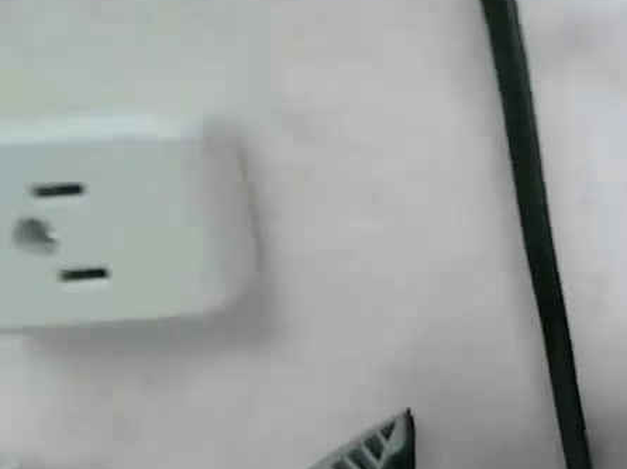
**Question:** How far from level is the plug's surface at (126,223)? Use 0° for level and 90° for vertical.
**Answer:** 1 deg

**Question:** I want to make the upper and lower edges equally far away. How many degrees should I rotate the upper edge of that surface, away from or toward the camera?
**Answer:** Turn it 24 deg away from the camera

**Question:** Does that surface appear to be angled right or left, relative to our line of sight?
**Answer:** Left

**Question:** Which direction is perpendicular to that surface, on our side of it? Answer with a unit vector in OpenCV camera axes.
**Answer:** x=-0.18, y=0.38, z=-0.91

